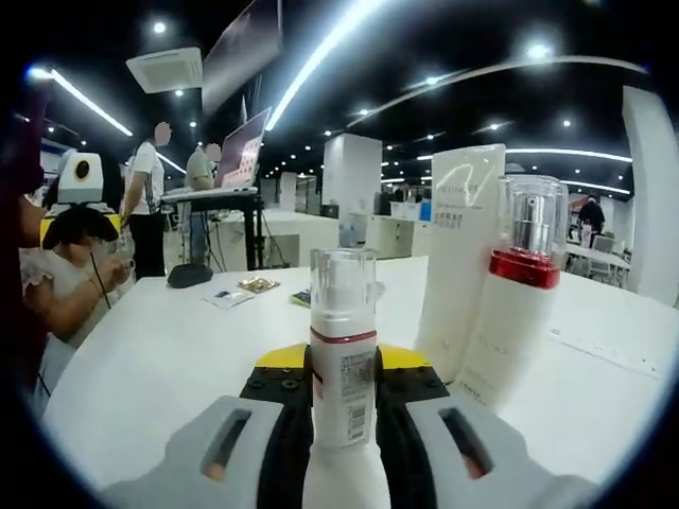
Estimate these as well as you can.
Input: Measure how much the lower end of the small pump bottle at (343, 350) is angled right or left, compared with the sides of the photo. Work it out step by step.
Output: Ends: lower (345, 450); upper (342, 248)
Result: 1 degree right
